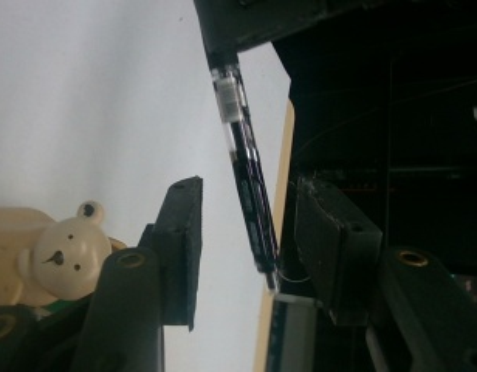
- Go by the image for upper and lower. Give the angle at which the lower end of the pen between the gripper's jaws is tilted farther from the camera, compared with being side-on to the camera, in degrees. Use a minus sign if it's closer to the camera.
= 10
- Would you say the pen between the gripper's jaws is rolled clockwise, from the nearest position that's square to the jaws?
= No
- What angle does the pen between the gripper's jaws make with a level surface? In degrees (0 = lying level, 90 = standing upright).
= 5°
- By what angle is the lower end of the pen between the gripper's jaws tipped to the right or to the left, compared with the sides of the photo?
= To the right by 12°
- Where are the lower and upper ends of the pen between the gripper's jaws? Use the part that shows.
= x=273, y=292 and x=220, y=50
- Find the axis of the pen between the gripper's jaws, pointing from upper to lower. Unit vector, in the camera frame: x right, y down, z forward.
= x=0.22, y=0.96, z=0.18
